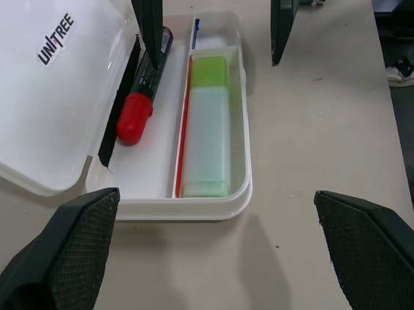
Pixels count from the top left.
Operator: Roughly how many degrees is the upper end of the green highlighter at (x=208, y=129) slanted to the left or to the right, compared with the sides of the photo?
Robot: To the right by 2°
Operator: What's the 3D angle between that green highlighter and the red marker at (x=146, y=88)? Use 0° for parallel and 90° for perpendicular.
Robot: 6°
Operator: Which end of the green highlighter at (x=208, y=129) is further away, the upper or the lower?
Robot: The upper end
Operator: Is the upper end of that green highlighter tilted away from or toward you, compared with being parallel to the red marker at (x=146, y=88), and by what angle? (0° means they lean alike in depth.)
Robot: Toward me by 2°
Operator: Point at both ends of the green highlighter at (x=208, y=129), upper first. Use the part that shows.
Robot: (x=211, y=56) and (x=205, y=198)
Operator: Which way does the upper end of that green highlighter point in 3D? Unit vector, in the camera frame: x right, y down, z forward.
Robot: x=0.03, y=-0.78, z=0.63
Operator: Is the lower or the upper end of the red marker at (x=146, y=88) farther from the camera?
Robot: The upper end
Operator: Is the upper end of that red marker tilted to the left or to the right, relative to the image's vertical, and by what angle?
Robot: To the right by 23°
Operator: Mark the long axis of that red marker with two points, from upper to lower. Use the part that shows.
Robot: (x=171, y=29) and (x=122, y=142)
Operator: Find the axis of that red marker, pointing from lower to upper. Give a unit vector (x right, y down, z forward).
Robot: x=0.13, y=-0.74, z=0.66
